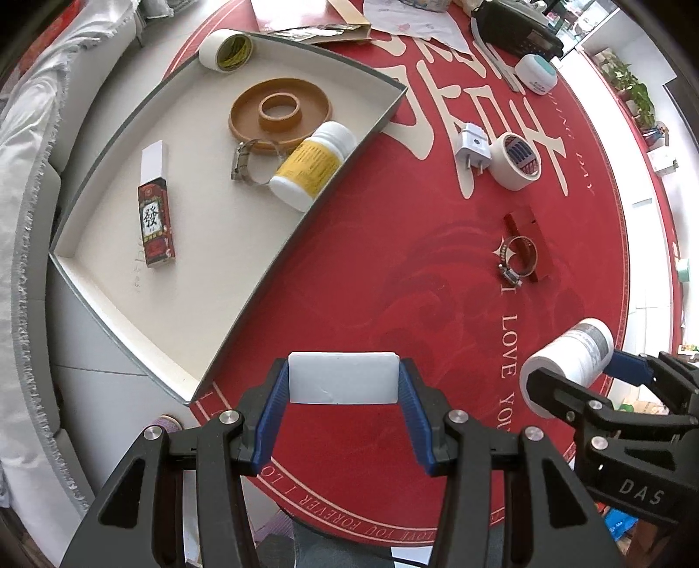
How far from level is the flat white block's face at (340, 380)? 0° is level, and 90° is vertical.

9°

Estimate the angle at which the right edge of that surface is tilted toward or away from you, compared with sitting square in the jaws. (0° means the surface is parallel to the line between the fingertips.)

Toward by 3°

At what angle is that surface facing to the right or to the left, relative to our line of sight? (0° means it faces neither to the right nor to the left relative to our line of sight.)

Left by 3°

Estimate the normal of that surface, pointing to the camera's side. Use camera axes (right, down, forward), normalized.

[-0.02, -0.11, -0.99]

